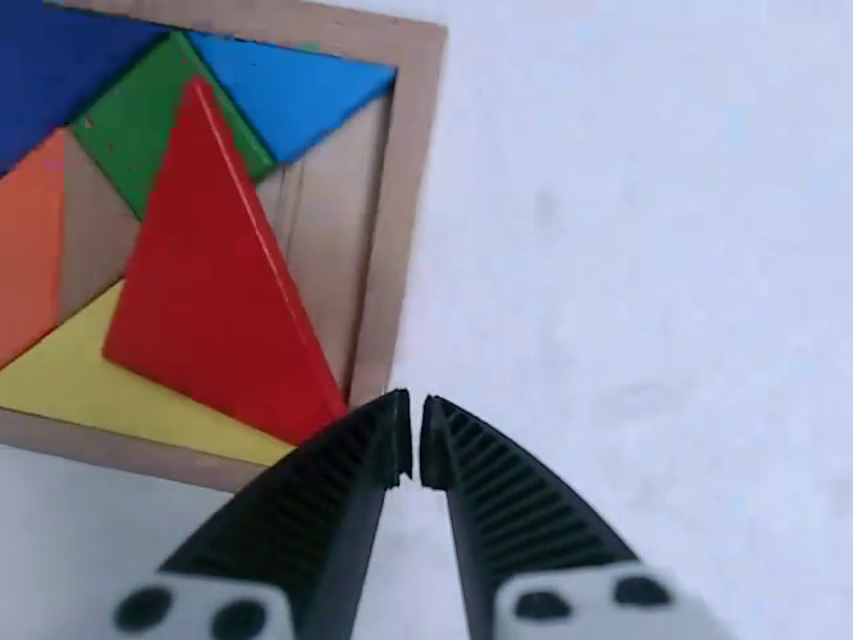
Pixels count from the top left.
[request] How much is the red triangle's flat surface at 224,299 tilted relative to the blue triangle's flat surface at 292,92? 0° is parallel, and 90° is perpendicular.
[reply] 10°
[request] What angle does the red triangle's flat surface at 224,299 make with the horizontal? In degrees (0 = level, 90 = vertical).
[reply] 9°
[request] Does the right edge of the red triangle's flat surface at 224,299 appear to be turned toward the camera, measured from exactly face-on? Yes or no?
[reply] Yes
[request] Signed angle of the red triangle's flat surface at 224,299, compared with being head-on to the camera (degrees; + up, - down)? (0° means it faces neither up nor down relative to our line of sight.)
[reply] -18
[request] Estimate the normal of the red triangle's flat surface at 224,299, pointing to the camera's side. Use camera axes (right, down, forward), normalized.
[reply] x=-0.23, y=0.29, z=-0.93
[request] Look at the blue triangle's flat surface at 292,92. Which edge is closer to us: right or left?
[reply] Right
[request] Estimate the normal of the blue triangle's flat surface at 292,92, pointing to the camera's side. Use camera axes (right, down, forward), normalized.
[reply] x=-0.13, y=0.16, z=-0.98
